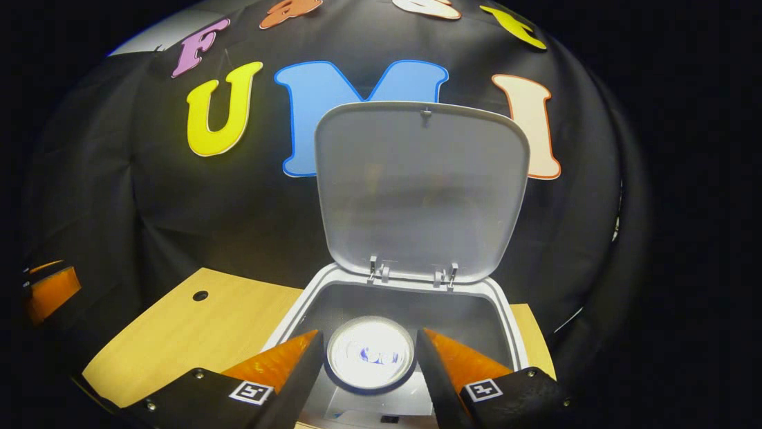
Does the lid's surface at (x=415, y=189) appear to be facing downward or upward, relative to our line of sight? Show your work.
Normal (right, down, forward): [-0.13, 0.44, -0.89]
Result: Down.
